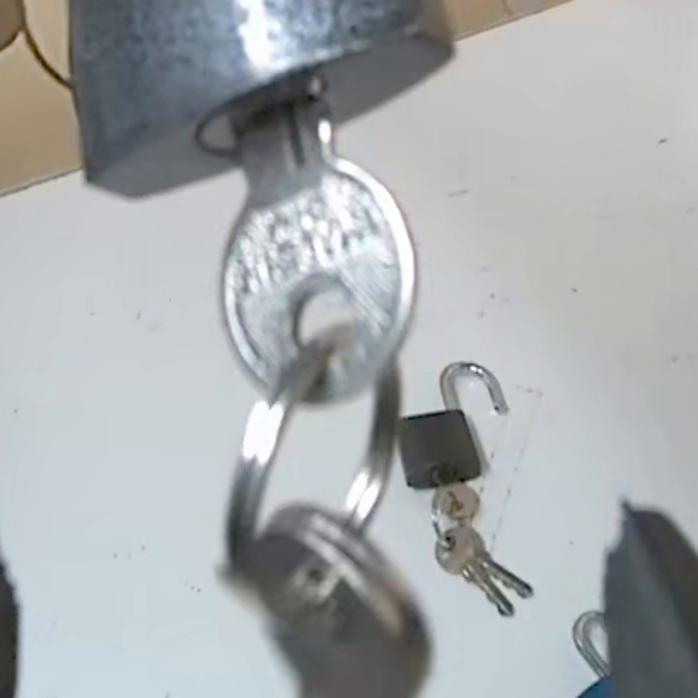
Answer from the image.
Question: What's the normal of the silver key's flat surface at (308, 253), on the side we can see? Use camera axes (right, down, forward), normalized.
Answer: x=-0.46, y=0.07, z=-0.88

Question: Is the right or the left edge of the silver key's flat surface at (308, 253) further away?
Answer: Left

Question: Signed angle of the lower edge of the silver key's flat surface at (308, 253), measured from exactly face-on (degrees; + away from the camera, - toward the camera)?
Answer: 1

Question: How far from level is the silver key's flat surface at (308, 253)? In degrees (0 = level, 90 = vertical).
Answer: 54 degrees

